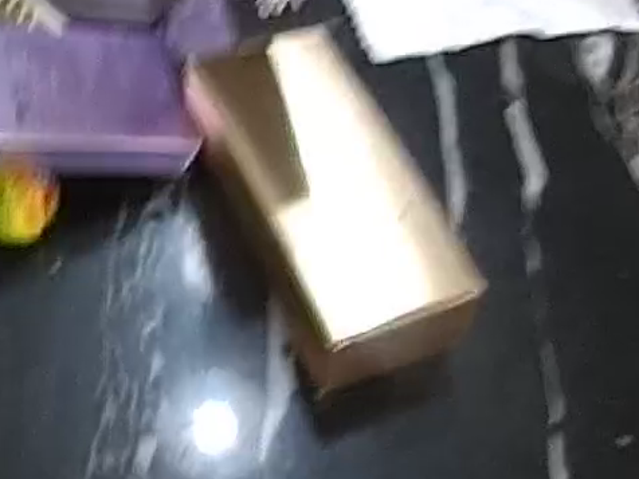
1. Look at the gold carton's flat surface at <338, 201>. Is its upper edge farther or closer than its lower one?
farther
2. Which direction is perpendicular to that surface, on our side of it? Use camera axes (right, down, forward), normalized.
x=0.08, y=-0.53, z=-0.84
